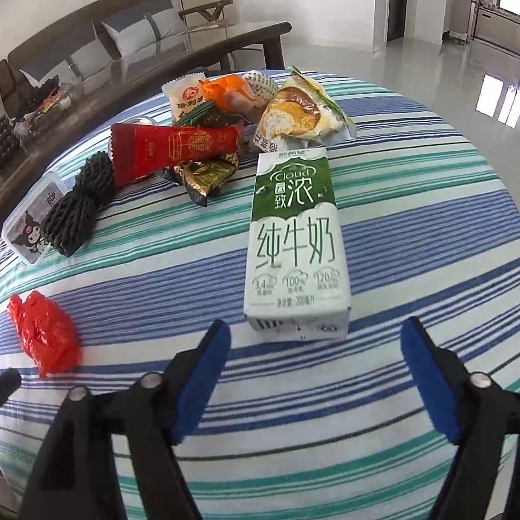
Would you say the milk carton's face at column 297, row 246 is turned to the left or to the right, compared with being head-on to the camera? left
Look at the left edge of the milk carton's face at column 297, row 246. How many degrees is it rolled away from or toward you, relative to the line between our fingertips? 5 deg away
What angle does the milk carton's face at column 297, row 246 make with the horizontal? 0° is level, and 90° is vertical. 4 deg
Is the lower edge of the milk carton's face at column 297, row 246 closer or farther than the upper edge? closer
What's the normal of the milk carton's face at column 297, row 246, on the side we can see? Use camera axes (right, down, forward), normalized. x=-0.23, y=-0.52, z=-0.82
